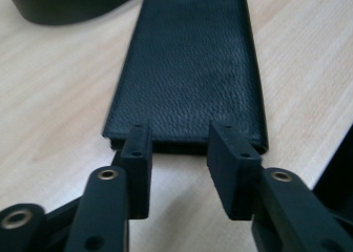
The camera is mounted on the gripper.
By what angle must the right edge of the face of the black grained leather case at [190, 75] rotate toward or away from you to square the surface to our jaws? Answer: Turn it 6° away from me
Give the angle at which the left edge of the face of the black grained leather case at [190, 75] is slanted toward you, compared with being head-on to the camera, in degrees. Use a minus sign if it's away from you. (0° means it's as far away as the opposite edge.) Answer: -1
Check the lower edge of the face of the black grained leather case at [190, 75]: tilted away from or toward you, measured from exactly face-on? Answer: Toward
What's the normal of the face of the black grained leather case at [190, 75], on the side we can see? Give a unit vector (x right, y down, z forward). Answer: x=-0.05, y=-0.54, z=-0.84
